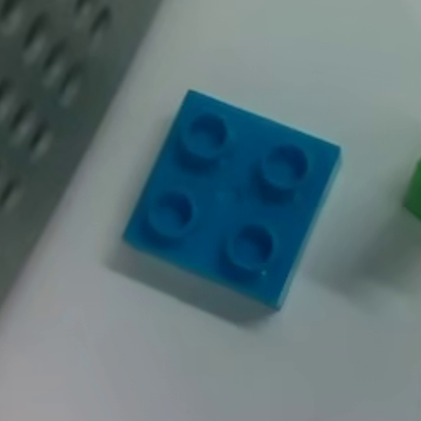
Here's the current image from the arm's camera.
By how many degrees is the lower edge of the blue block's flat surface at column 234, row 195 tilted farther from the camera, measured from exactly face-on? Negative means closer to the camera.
-12
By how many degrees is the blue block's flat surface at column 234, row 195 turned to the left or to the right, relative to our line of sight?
6° to the left.
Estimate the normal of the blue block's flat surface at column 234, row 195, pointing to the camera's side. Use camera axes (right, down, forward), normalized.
[-0.12, -0.19, -0.97]
